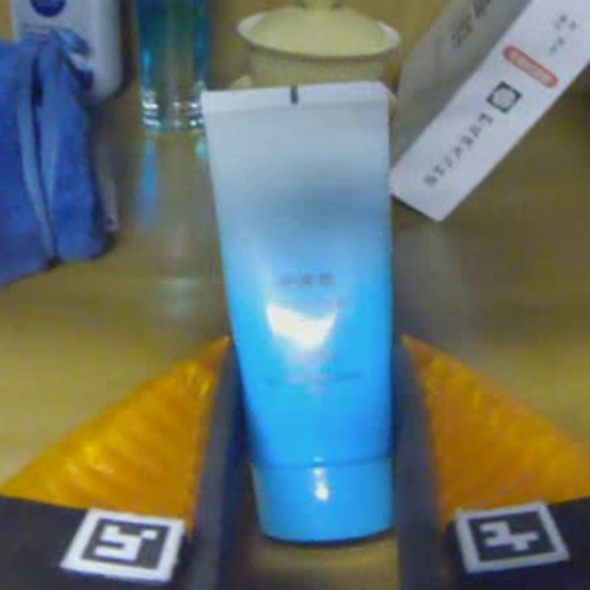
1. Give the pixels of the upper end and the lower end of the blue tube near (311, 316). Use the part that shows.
(297, 84) and (328, 545)
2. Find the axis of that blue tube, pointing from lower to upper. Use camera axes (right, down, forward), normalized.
x=-0.05, y=-0.97, z=-0.25
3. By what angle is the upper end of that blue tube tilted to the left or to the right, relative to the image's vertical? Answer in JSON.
{"direction": "left", "degrees": 4}
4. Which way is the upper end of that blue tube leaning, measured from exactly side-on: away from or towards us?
Towards.
